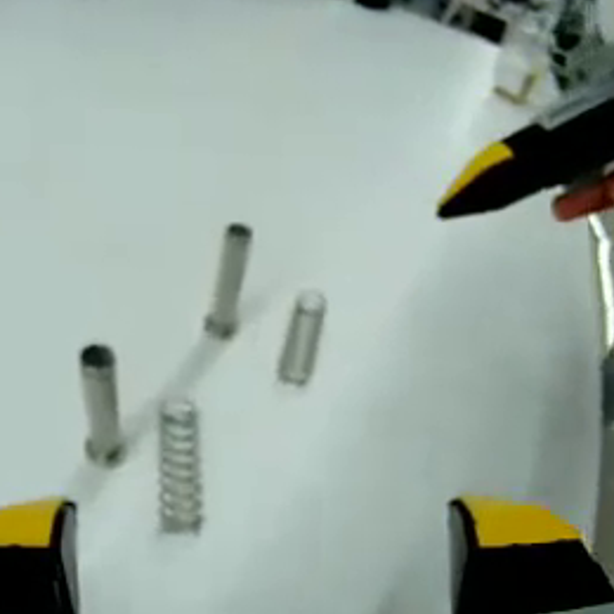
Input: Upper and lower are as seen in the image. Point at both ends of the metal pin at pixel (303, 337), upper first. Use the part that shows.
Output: (314, 291) and (291, 384)
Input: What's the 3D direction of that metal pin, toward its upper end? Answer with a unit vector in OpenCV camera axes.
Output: x=0.20, y=-0.82, z=0.54
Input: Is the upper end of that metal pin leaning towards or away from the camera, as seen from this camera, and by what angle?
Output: 30° away.
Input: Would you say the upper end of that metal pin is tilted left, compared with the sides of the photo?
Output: No.
